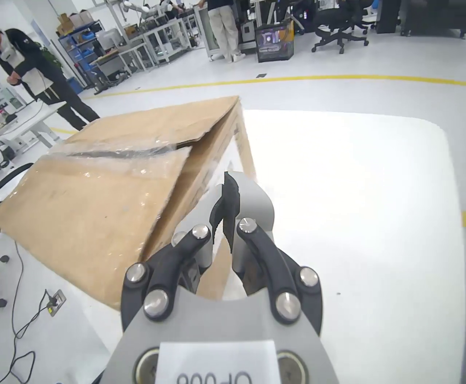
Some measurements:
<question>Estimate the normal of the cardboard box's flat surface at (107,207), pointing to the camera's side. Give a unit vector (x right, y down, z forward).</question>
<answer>x=-0.27, y=-0.54, z=-0.80</answer>
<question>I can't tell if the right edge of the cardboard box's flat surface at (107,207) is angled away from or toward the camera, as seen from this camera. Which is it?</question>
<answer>toward the camera</answer>
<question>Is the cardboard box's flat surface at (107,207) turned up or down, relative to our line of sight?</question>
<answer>up</answer>
